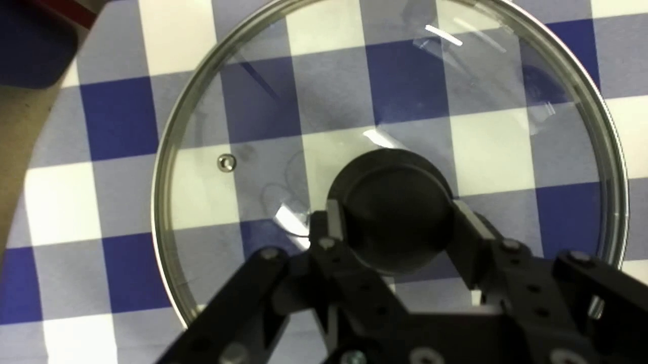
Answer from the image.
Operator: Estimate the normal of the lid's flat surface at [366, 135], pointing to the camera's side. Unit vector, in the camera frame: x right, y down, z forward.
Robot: x=-0.05, y=0.04, z=-1.00
